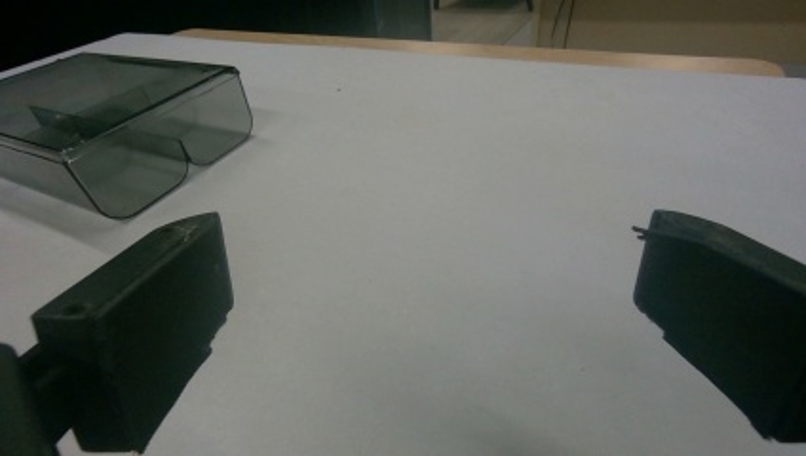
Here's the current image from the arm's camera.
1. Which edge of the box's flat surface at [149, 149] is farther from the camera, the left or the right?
Right
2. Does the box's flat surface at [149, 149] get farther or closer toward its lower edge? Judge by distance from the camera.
Farther
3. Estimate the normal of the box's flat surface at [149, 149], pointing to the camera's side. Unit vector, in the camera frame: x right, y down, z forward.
x=0.91, y=0.25, z=-0.34
